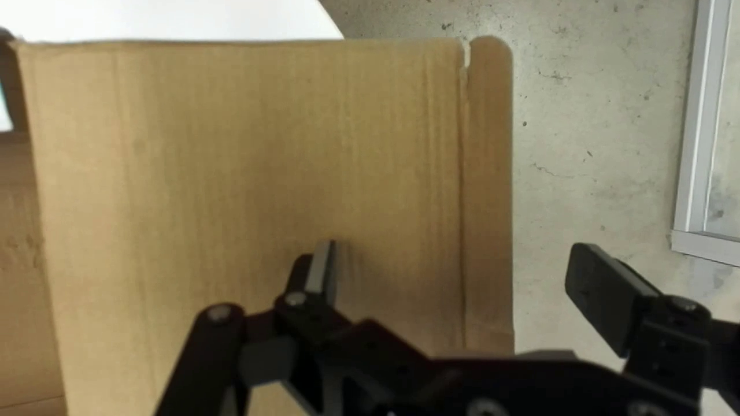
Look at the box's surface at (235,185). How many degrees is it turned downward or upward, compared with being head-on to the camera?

down by 4°

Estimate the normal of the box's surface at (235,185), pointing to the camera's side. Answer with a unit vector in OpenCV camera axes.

x=0.19, y=0.12, z=-0.97

